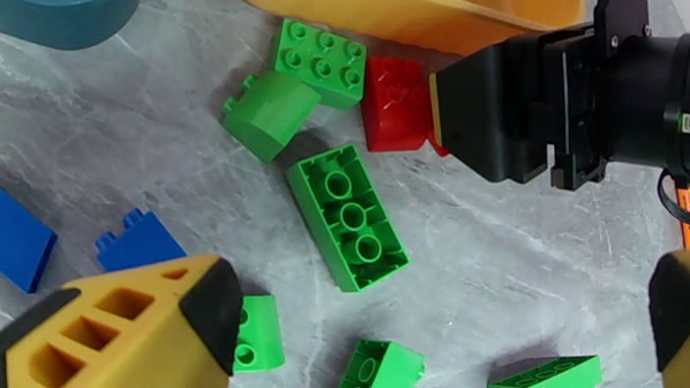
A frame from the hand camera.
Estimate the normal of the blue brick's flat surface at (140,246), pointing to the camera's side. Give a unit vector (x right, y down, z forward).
[0.39, -0.21, -0.89]
